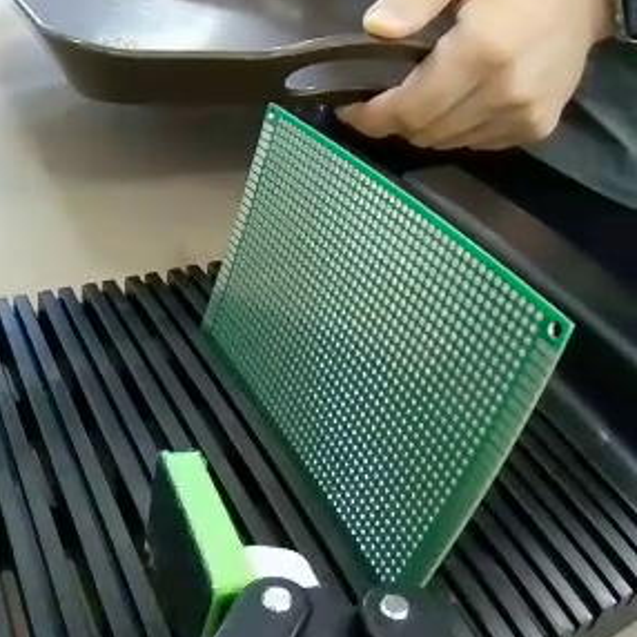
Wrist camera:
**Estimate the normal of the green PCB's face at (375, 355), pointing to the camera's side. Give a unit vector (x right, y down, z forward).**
[-0.79, -0.03, -0.62]

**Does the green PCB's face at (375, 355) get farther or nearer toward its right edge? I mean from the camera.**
Nearer

